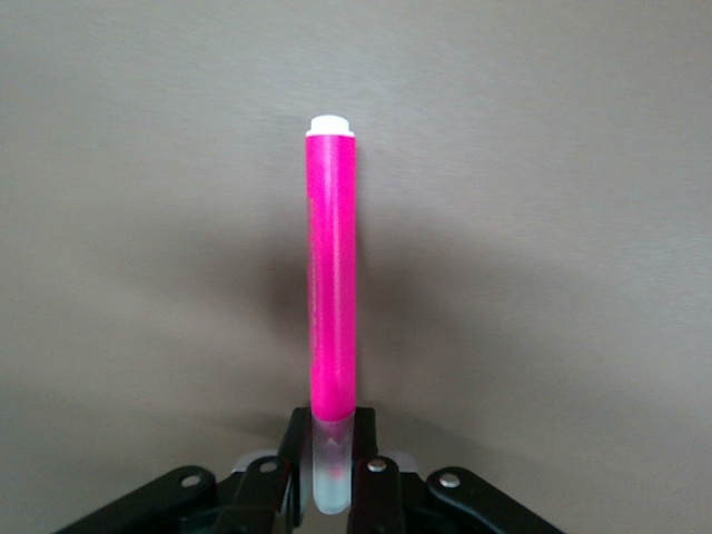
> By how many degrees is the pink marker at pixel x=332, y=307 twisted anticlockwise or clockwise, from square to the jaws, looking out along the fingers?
Clockwise by 2°.
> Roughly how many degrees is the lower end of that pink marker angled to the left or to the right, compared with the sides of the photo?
0°.
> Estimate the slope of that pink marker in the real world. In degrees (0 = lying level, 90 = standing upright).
1°.
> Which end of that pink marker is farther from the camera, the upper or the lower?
The lower end.
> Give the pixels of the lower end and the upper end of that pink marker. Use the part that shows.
x=333, y=513 and x=332, y=116
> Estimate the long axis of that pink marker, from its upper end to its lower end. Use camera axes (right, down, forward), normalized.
[-0.01, 0.98, 0.18]
